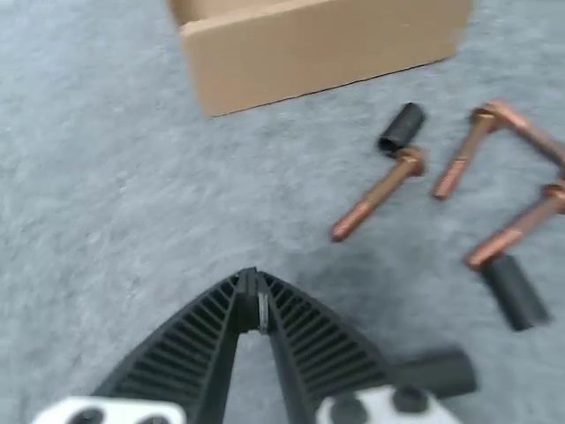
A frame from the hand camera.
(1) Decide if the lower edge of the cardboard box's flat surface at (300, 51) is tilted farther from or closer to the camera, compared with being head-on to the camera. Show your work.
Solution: Normal (right, down, forward): (0.29, 0.83, -0.47)
Result: Farther
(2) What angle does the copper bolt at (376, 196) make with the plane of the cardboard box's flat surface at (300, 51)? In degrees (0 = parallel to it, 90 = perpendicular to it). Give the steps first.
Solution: Ends: upper (422, 150); lower (332, 240)
Axis, lower to upper (right, down, forward): (0.71, -0.66, 0.25)
Other normal: (0.29, 0.83, -0.47)
Result: 28°
